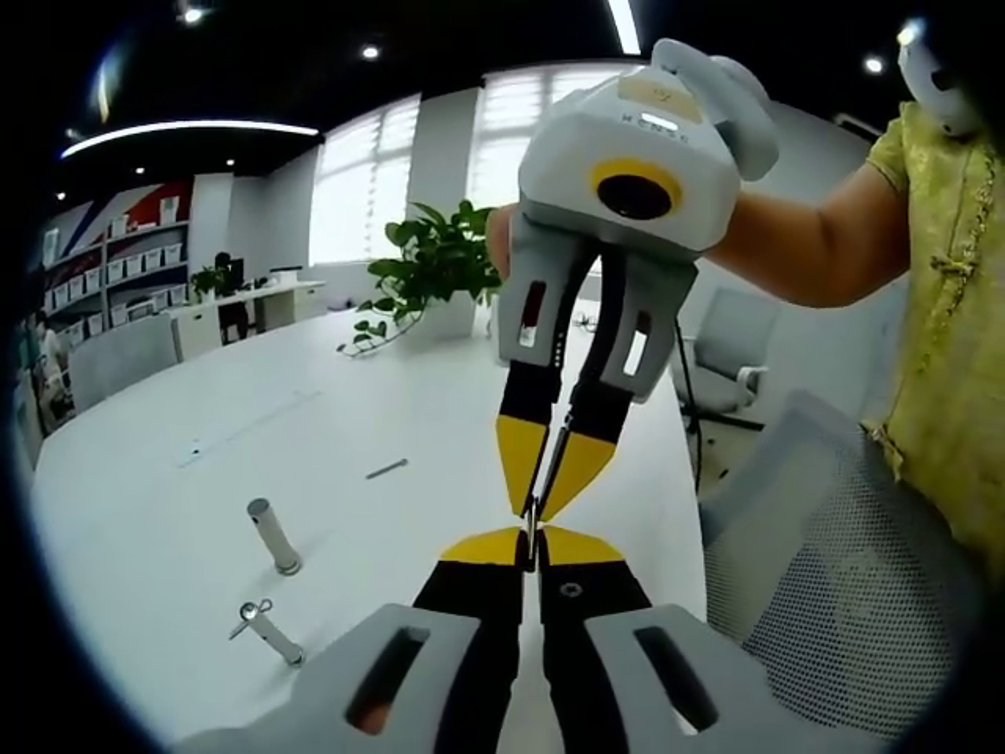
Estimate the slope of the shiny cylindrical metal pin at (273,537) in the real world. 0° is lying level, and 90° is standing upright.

89 degrees

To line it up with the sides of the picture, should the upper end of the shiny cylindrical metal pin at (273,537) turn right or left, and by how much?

turn it right by 28 degrees

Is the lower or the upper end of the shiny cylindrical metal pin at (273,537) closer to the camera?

upper

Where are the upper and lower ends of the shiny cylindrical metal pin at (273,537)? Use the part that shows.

(255,499) and (294,573)

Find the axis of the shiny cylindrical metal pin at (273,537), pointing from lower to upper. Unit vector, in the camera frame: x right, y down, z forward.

x=0.04, y=-0.94, z=-0.34

